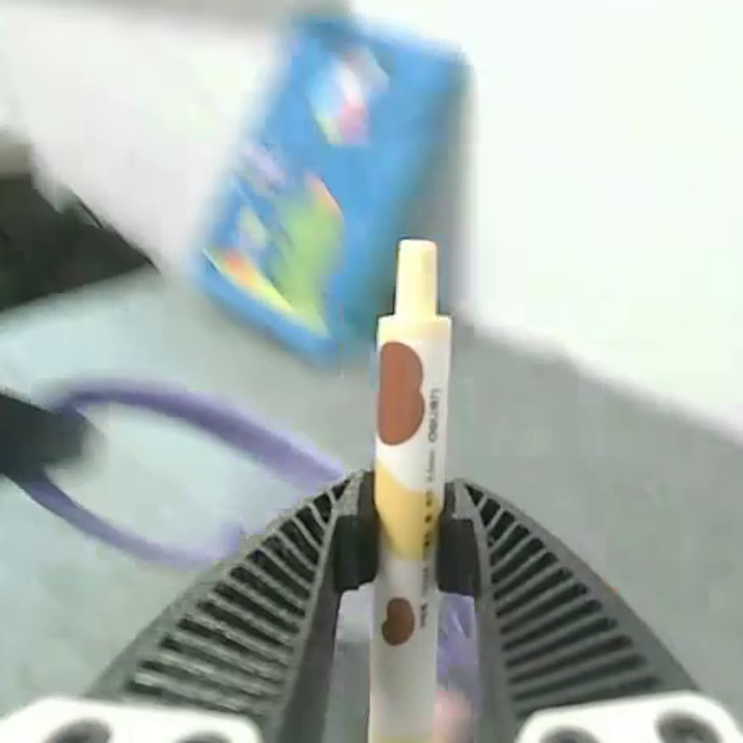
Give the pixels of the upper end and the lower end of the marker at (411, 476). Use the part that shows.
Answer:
(416, 240) and (404, 742)
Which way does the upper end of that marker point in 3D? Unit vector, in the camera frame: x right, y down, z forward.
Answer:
(0.01, -0.97, -0.26)
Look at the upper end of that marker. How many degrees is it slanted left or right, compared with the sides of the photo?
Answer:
1 degree right
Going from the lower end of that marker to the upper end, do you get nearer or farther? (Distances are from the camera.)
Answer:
nearer
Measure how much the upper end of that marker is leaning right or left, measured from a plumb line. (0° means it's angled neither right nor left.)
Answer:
1 degree right
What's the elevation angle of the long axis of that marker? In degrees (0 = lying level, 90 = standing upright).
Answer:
74 degrees
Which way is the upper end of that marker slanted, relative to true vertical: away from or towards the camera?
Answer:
away from the camera
